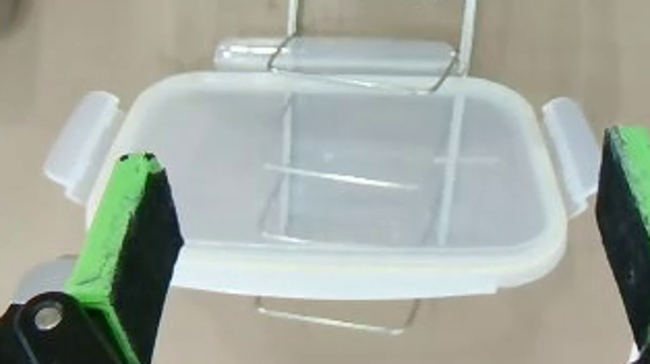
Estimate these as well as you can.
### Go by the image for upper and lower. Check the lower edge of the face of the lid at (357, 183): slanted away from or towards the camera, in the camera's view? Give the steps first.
Normal (right, down, forward): x=0.01, y=-0.82, z=-0.57
Result: Towards.

